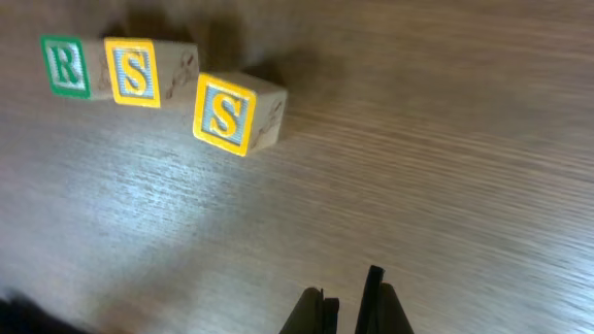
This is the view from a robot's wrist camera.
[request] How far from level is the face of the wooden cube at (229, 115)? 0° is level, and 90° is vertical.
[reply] 2 degrees
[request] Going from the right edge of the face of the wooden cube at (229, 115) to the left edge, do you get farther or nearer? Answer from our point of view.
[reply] farther
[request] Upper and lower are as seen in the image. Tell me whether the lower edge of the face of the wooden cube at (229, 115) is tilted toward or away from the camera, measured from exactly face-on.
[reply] away
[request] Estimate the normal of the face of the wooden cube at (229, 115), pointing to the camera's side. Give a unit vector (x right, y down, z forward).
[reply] (-0.40, 0.28, -0.87)
